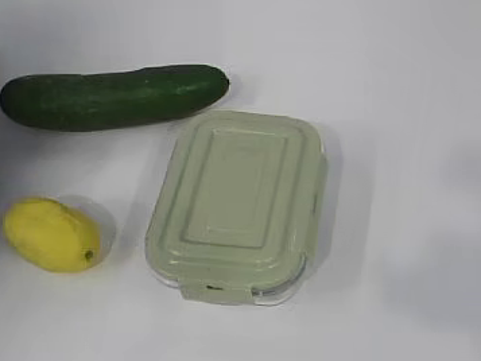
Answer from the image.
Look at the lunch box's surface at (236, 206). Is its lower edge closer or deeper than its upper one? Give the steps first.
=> Normal (right, down, forward): x=-0.14, y=-0.60, z=-0.79
Result: Closer
